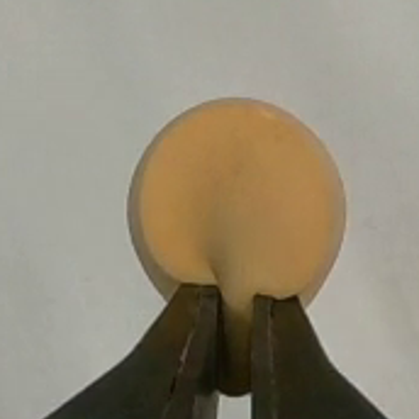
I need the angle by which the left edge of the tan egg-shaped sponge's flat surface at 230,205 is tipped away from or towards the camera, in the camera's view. 5° away.
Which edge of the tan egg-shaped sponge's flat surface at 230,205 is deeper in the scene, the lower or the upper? Upper.
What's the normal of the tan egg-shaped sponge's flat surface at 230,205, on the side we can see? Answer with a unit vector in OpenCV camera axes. [-0.10, -0.17, -0.98]
